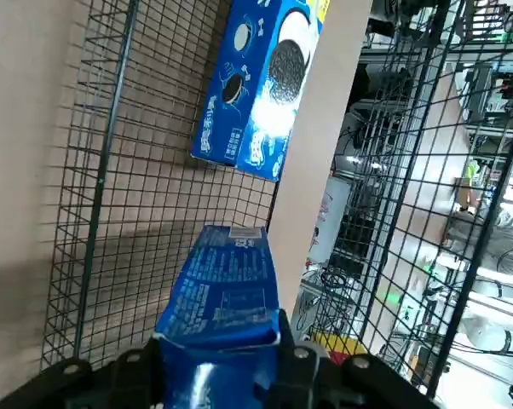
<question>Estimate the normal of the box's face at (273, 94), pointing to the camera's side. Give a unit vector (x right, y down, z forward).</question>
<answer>(0.73, 0.25, -0.64)</answer>
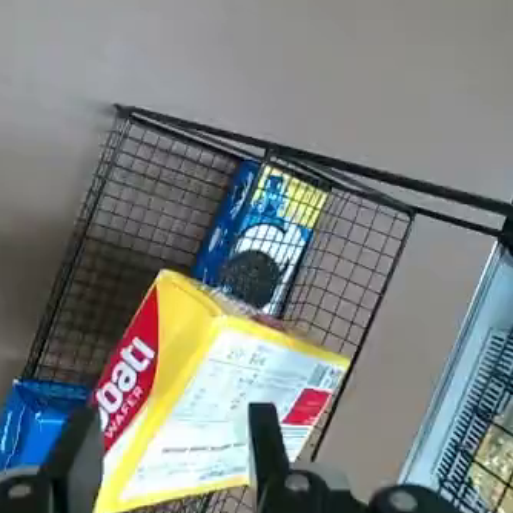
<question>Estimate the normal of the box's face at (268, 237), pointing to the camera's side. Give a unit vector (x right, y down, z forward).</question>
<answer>(0.31, 0.24, -0.92)</answer>
